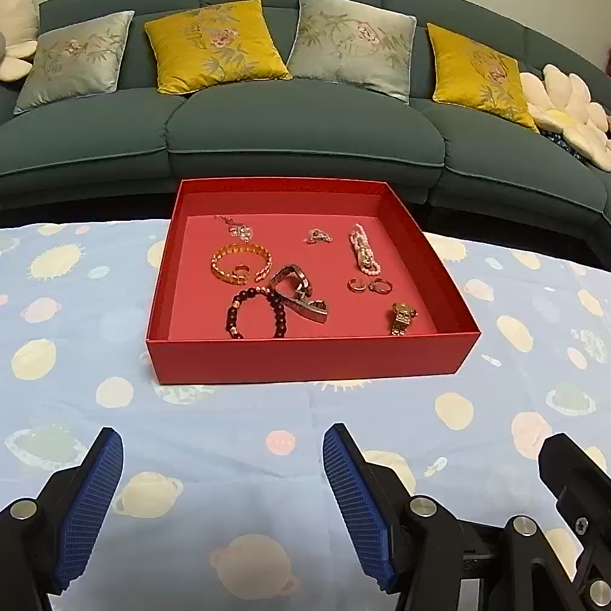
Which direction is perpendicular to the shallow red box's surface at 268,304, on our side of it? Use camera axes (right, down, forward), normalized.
[0.11, -0.71, -0.69]
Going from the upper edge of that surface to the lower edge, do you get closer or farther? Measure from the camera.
Closer.
